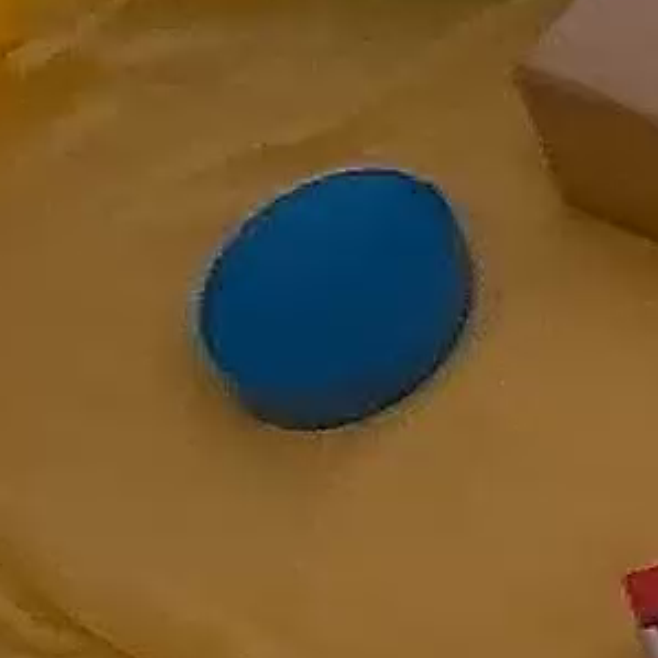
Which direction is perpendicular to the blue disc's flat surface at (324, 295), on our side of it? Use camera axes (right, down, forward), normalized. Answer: (-0.37, -0.58, -0.72)
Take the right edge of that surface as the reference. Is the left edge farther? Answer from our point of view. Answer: yes
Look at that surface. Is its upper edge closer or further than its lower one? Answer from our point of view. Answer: further
